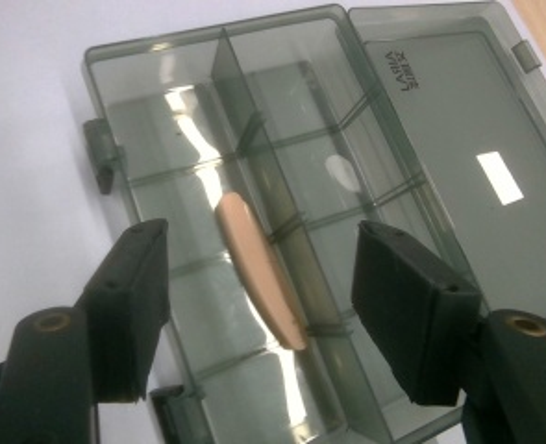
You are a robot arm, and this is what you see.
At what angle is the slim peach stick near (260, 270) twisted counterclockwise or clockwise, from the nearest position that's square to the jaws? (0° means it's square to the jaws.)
30° counterclockwise.
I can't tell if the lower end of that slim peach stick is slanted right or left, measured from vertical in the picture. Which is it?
Right.
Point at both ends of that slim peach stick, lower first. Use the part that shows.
(302, 349) and (221, 195)
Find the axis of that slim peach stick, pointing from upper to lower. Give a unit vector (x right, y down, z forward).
[0.47, 0.88, -0.09]
